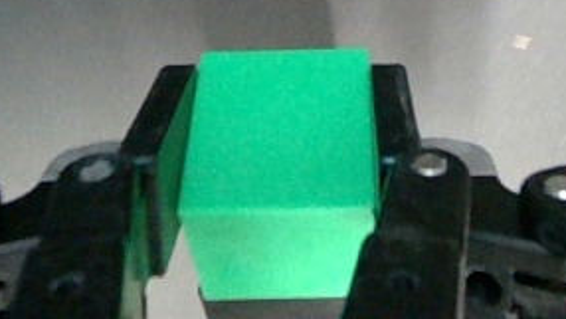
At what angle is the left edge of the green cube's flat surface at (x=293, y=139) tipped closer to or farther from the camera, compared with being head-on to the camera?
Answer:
5° farther
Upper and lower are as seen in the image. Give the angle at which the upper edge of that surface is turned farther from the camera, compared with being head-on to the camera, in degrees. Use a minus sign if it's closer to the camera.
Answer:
29
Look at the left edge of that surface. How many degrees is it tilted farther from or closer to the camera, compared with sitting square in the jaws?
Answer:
1° farther
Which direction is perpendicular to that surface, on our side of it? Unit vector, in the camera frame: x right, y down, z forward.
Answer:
(-0.08, -0.46, -0.88)
